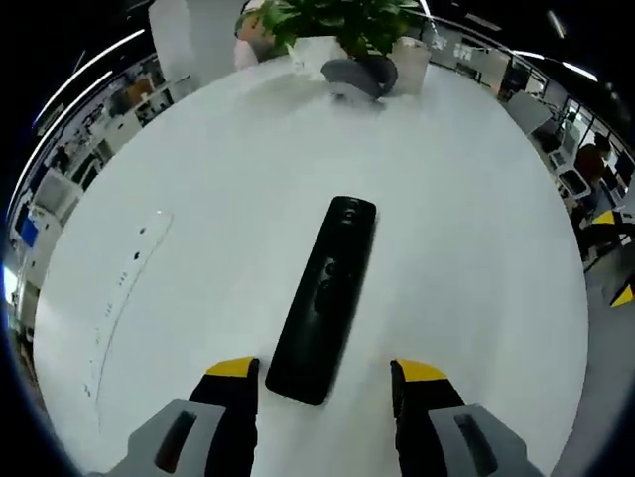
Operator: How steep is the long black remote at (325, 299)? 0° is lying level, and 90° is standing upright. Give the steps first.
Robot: Ends: lower (292, 399); upper (356, 198)
Axis, upper to lower (right, down, forward): (-0.31, 0.82, -0.47)
Up: (-0.06, -0.52, -0.85)
Result: 1 degree
